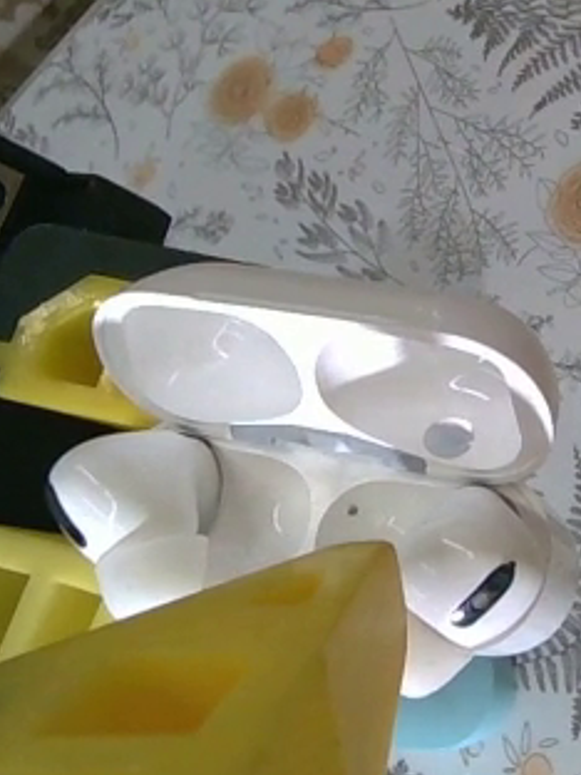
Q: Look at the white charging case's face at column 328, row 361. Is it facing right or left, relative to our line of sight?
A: left
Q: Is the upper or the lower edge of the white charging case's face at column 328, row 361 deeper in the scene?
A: lower
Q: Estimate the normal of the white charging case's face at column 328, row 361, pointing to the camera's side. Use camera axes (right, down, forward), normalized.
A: (-0.48, 0.62, -0.62)
